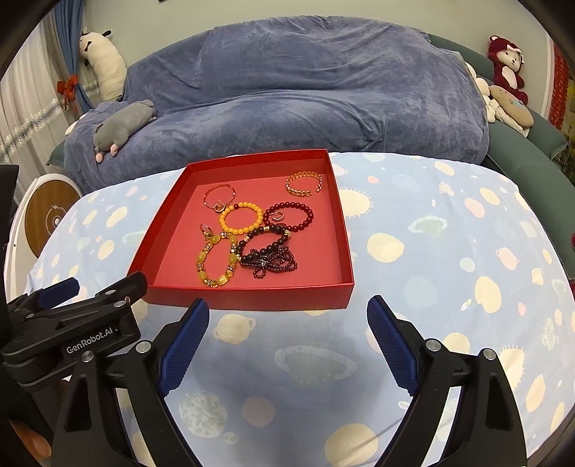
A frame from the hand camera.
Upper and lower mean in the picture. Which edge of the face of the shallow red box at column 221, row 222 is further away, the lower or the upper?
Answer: the upper edge
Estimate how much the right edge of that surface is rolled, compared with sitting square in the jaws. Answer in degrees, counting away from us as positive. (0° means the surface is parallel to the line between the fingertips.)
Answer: -6
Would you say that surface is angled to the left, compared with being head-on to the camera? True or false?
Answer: true
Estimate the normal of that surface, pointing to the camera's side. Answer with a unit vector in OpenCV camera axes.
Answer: (-0.10, -0.67, -0.74)
